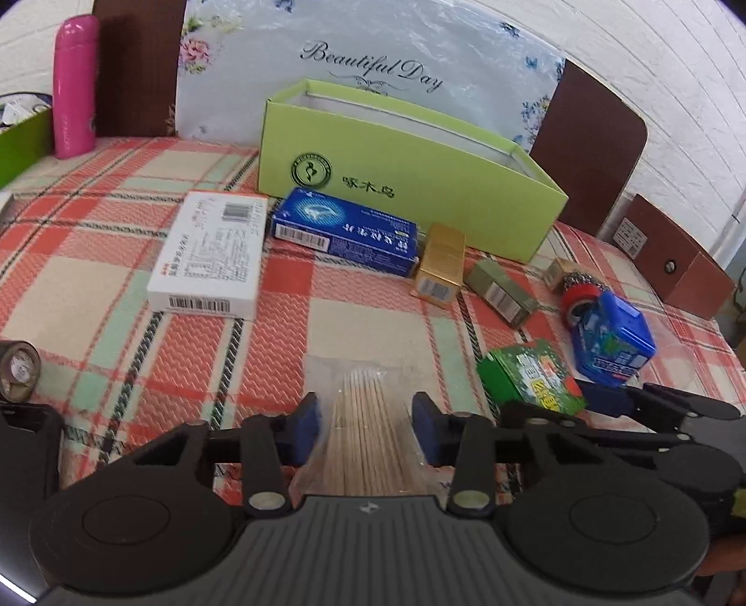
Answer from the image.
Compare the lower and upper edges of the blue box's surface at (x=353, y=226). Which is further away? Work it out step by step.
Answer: Normal (right, down, forward): x=0.28, y=-0.67, z=-0.69
Result: the upper edge
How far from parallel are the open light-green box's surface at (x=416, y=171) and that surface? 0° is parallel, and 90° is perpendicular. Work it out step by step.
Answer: Normal (right, down, forward): x=-0.04, y=0.70, z=-0.71
Other normal: x=0.28, y=-0.67, z=-0.69
Result: 90 degrees
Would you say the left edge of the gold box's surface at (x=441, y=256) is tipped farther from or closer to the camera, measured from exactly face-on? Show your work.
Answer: Normal (right, down, forward): x=0.25, y=-0.71, z=-0.66
Result: closer to the camera
